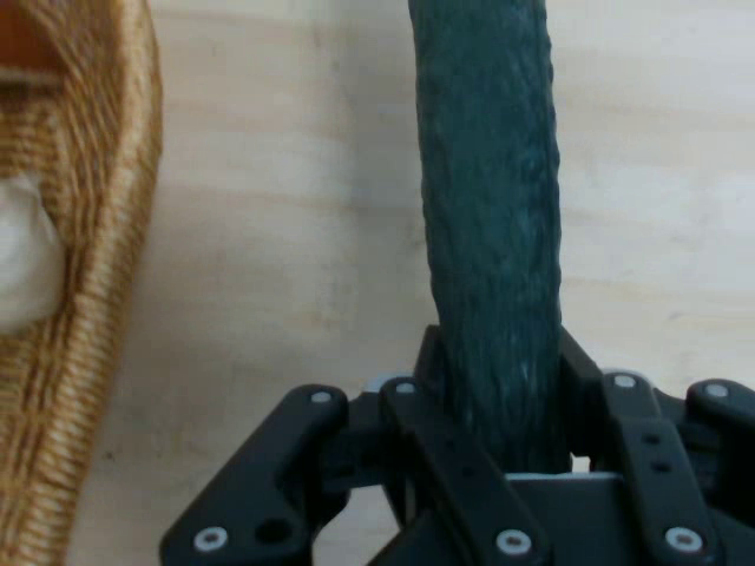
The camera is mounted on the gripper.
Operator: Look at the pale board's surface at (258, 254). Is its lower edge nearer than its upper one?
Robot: yes
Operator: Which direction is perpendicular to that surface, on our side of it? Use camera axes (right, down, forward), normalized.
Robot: x=0.07, y=-0.24, z=-0.97
